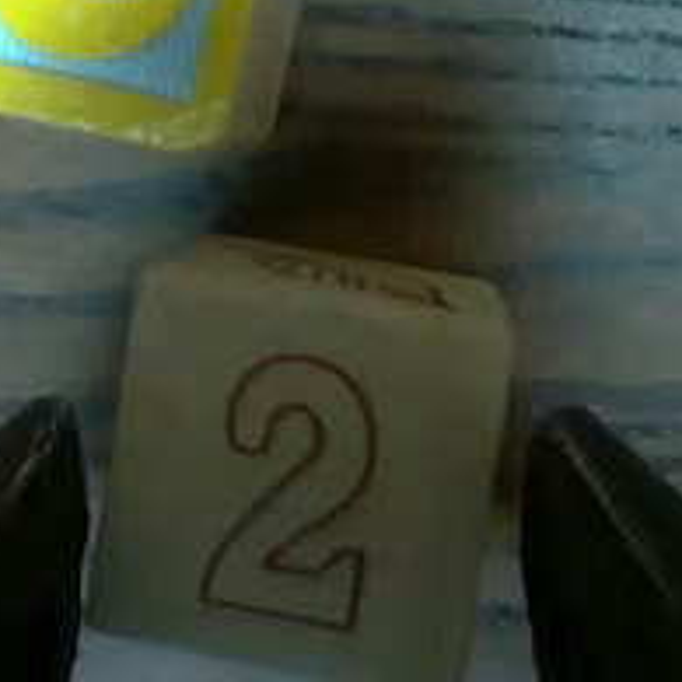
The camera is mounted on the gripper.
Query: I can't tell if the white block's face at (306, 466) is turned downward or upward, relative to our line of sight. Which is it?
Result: Down.
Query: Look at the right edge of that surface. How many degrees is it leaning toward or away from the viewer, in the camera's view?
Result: Toward by 4 degrees.
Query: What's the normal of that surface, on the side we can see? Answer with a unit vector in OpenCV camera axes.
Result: (-0.04, 0.10, -0.99)
